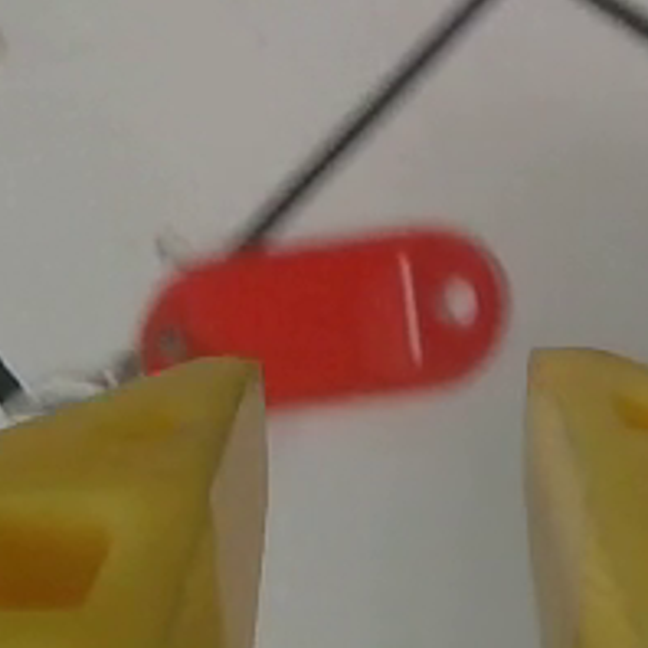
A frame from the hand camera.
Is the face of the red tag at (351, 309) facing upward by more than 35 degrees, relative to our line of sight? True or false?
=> false
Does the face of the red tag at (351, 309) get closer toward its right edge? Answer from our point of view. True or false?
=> true
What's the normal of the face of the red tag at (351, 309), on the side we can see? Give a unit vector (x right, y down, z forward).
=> x=-0.22, y=-0.30, z=-0.93
